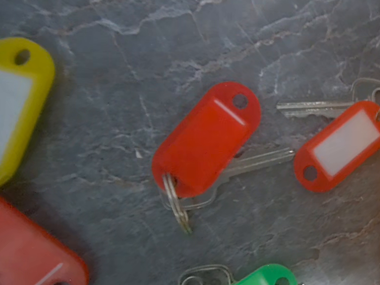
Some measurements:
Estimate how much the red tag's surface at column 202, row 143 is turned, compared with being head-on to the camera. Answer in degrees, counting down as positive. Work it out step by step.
Normal (right, down, forward): (-0.14, -0.11, -0.98)
Result: -6
